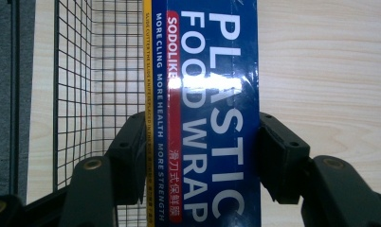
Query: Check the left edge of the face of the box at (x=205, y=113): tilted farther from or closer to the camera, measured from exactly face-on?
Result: closer
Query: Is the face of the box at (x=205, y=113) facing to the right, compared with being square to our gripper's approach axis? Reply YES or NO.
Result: YES
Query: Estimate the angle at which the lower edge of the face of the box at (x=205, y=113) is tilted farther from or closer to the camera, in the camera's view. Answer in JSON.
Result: {"direction": "closer", "degrees": 3}
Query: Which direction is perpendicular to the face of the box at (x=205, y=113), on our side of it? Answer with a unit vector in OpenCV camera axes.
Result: [0.19, -0.05, -0.98]
